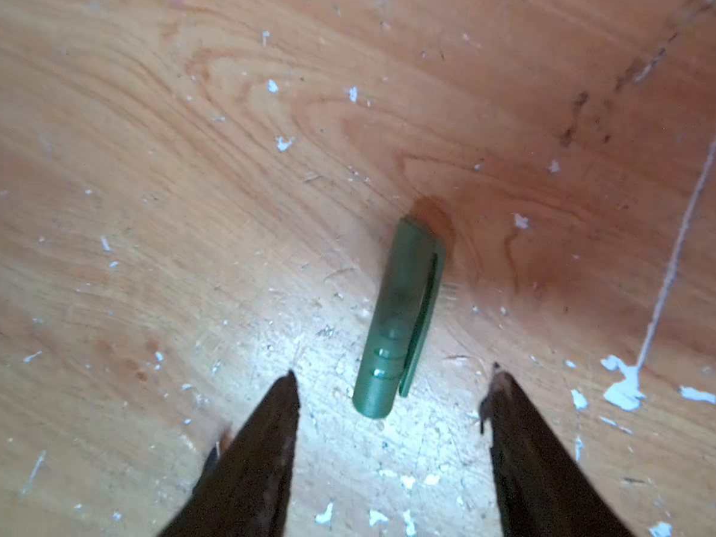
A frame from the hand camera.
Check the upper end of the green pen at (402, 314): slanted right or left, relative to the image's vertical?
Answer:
right
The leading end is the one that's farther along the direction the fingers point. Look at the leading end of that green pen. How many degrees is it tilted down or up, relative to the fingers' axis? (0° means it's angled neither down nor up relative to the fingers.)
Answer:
up by 62 degrees
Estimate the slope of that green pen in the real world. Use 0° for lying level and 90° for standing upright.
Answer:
7 degrees
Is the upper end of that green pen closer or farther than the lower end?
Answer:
closer
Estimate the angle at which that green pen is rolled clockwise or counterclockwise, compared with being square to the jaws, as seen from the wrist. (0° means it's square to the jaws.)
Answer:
clockwise by 18 degrees
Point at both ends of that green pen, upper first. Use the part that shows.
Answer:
(426, 222) and (374, 419)
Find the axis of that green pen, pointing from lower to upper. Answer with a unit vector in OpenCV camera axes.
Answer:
x=0.26, y=-0.94, z=-0.23
